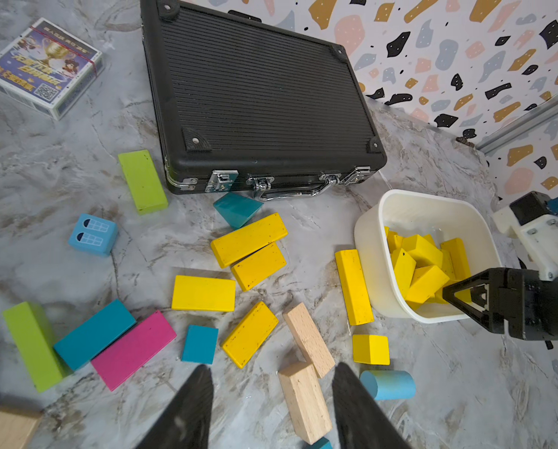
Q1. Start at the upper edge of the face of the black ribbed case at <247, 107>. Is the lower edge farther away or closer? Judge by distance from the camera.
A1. Closer.

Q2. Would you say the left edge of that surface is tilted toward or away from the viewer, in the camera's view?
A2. Toward the viewer.

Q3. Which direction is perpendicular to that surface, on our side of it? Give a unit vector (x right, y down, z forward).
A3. x=0.42, y=-0.34, z=-0.84

